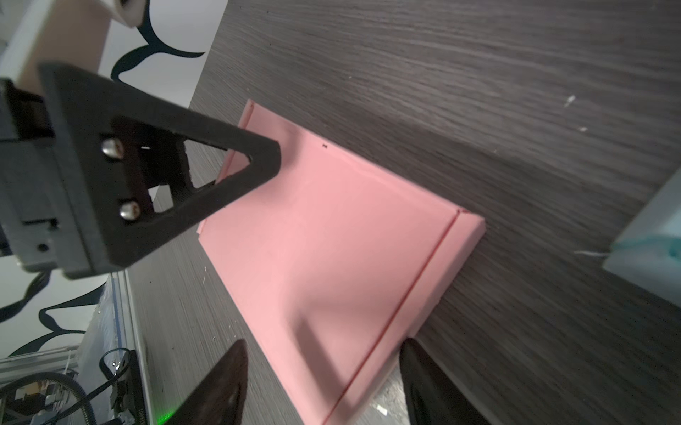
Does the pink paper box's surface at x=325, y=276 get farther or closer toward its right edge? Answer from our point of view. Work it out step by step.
Normal (right, down, forward): [-0.52, -0.15, -0.84]
Result: Closer.
